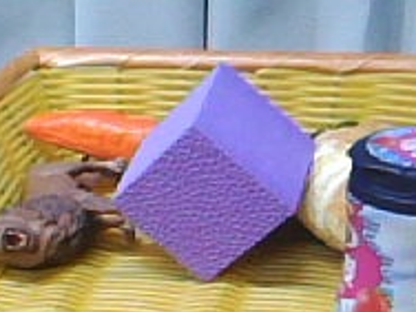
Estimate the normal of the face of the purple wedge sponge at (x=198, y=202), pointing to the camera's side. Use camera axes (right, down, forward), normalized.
x=-0.13, y=0.52, z=-0.84
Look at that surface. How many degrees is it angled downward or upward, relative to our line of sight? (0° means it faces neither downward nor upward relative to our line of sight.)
34 deg down
